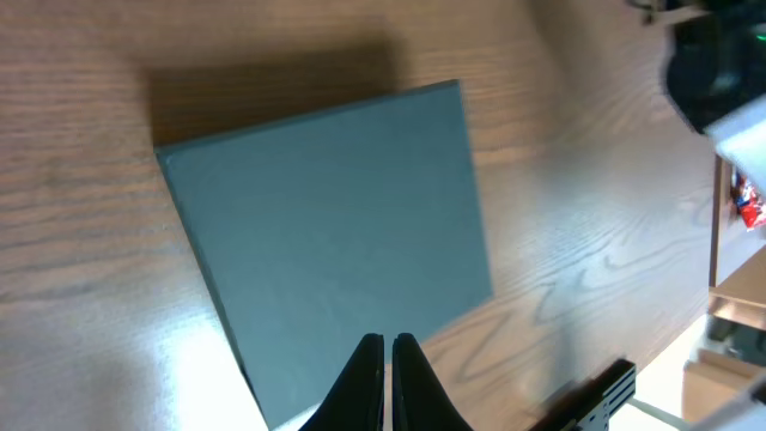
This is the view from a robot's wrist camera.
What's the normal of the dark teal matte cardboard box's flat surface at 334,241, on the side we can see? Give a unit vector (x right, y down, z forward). x=0.52, y=0.12, z=-0.84
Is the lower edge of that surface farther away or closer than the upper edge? farther away
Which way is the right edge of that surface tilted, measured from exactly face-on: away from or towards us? away
